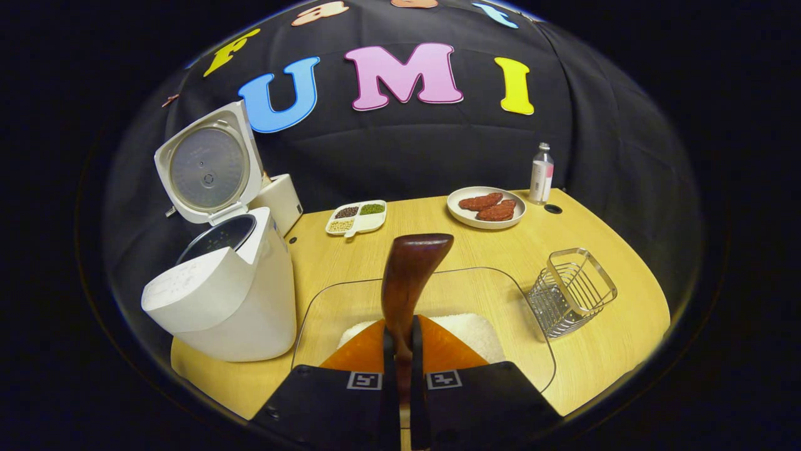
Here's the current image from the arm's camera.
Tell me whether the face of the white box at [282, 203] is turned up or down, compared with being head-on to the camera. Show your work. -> Normal (right, down, forward): x=0.99, y=-0.12, z=-0.05
Result: Up
